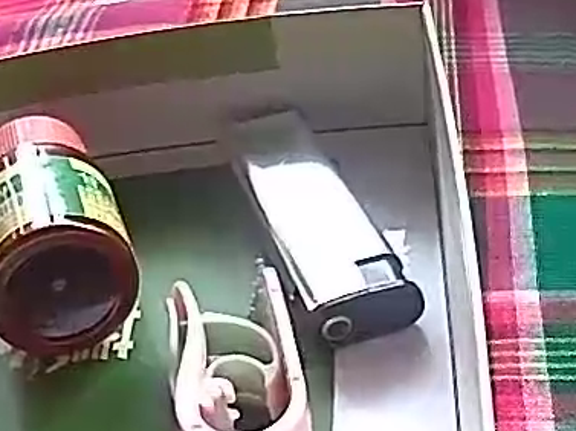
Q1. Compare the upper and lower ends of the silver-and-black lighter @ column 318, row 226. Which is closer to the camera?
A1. the lower end

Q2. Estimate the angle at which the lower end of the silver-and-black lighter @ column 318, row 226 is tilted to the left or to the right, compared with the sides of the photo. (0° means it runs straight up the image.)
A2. 30 degrees to the right

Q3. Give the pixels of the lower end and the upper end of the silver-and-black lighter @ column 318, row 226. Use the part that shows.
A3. column 384, row 340 and column 250, row 112

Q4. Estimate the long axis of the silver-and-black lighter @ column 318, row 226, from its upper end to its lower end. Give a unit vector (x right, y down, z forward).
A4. x=0.30, y=0.54, z=-0.79

